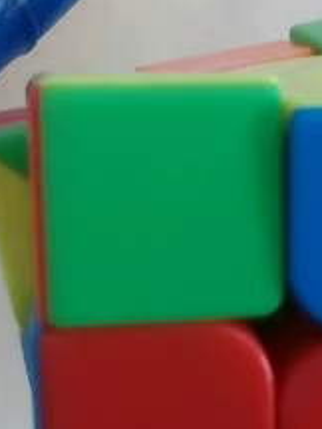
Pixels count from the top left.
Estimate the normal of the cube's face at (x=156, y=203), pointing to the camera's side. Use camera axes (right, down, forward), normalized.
x=0.06, y=0.24, z=-0.97
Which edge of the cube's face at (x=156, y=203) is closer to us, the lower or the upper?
Upper.
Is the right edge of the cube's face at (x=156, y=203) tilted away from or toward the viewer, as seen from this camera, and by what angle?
3 degrees away.
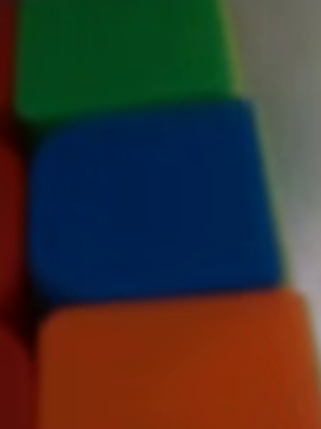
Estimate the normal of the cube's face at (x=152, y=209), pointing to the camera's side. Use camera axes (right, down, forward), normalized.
x=-0.06, y=-0.66, z=-0.75
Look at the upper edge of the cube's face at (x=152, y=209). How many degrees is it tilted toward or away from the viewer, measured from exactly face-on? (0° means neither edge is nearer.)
42 degrees away.
